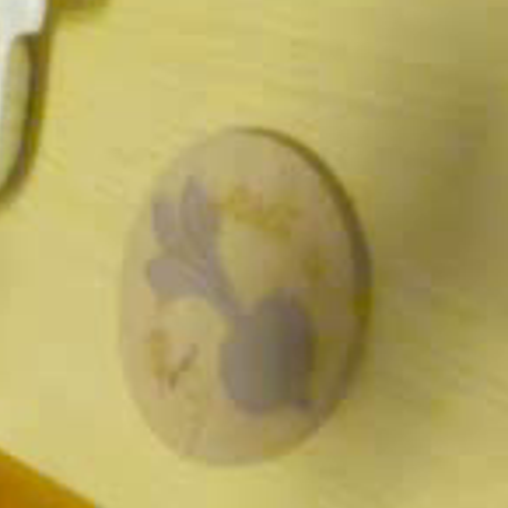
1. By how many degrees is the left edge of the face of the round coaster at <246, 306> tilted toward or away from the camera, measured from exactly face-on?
away by 49 deg
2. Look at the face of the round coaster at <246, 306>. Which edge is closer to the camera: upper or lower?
upper
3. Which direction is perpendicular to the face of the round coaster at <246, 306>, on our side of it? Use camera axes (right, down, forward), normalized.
(-0.75, 0.09, -0.66)
